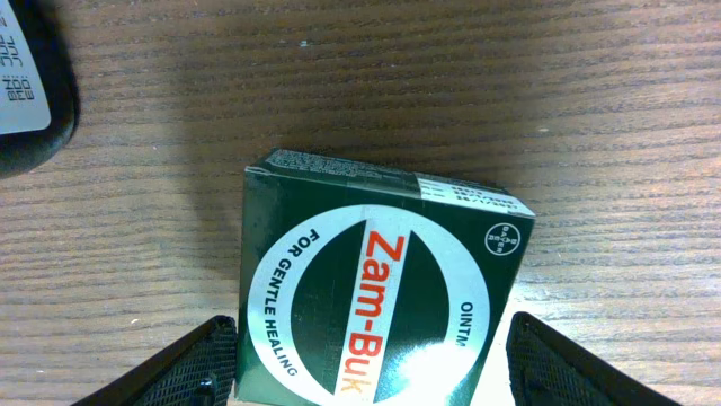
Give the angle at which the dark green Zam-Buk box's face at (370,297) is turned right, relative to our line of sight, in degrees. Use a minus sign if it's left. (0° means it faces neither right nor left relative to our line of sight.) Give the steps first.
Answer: Normal (right, down, forward): [-0.01, 0.26, -0.97]
Result: 1
